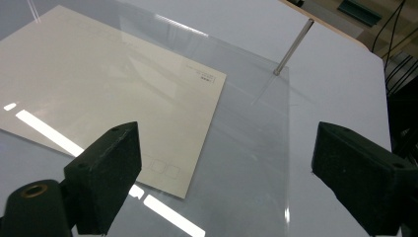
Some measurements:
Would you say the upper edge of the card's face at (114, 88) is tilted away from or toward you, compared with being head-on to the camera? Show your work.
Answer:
Normal (right, down, forward): (0.28, -0.53, -0.80)
Result: away from me
